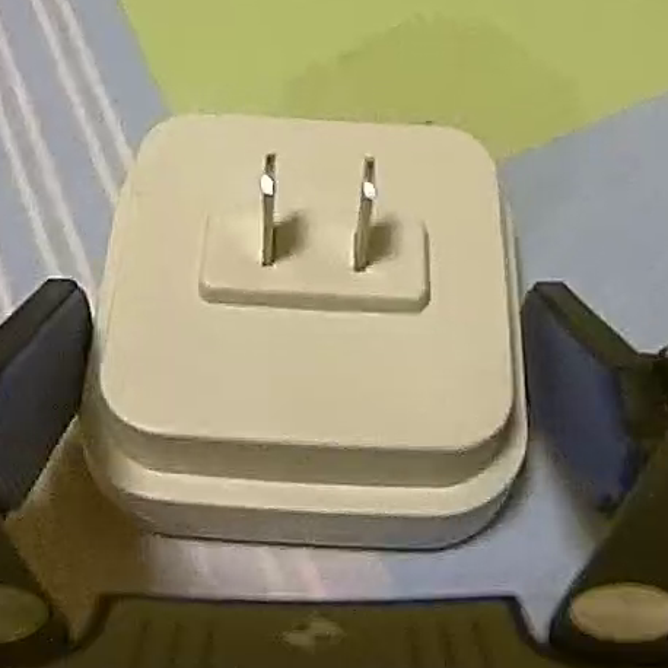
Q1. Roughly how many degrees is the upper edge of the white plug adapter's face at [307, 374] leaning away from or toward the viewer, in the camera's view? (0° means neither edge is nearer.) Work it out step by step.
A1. Normal (right, down, forward): [0.03, -0.44, -0.90]
Result: 24° away from the viewer.

